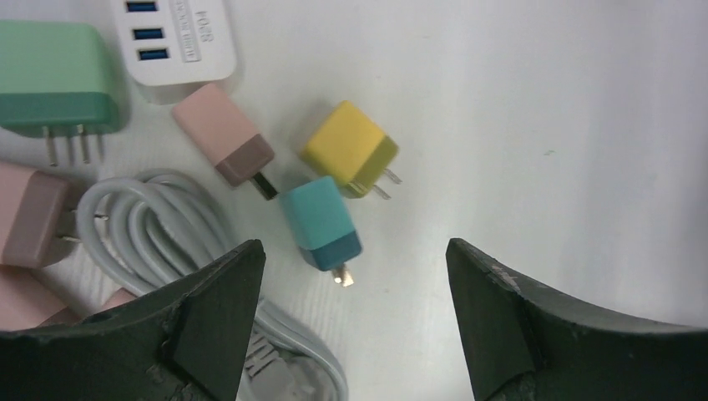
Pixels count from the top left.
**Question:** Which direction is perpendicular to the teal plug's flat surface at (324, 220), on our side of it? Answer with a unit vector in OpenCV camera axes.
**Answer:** x=0.30, y=-0.04, z=-0.95

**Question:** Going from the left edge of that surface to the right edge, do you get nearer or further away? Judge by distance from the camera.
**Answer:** Further away.

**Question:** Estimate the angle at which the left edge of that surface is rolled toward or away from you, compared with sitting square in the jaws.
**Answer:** Toward by 18°.

